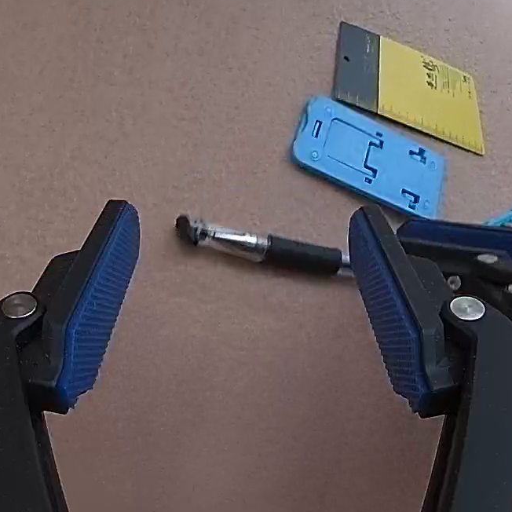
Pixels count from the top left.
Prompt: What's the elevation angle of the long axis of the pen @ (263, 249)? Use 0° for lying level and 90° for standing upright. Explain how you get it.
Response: Ends: left (174, 226); right (353, 267)
Axis, right to left (right, down, forward): (-0.93, -0.22, -0.28)
Up: (0.35, -0.14, -0.93)
Result: 2°

